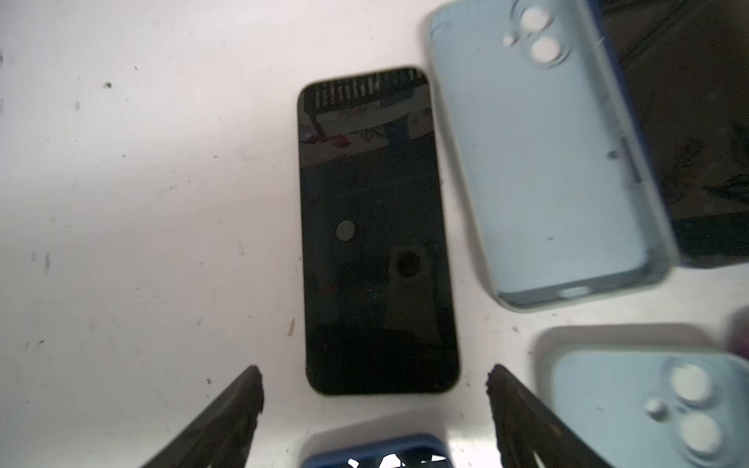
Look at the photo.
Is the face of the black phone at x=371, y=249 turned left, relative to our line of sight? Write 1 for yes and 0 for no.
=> 1
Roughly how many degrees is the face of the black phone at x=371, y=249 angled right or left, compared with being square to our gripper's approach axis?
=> 10° left.
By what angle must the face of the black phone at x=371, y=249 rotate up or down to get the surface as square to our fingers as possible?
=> Turn it 35° down.
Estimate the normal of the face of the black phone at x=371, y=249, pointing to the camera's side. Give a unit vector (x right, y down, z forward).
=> (-0.13, -0.12, -0.98)
